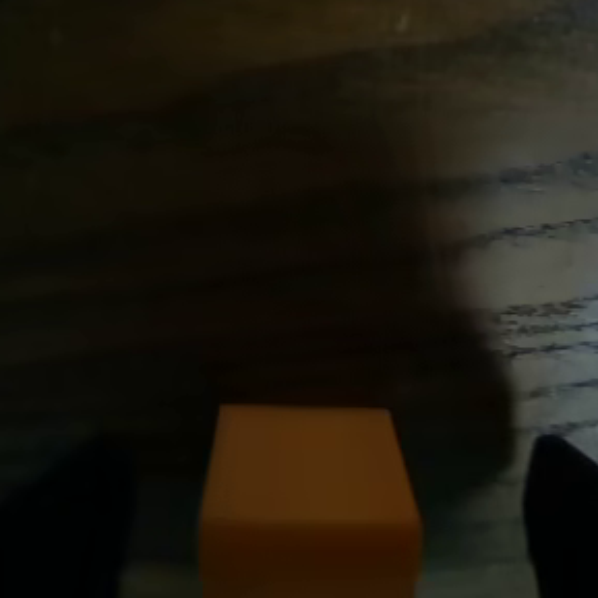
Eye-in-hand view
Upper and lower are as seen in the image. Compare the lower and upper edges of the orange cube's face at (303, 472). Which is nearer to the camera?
lower
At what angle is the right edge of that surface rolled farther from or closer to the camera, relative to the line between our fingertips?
farther by 3 deg
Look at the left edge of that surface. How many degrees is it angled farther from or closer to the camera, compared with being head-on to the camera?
closer by 3 deg
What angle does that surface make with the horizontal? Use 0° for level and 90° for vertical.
86 deg
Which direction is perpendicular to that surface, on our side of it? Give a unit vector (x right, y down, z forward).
x=0.03, y=-0.92, z=-0.40
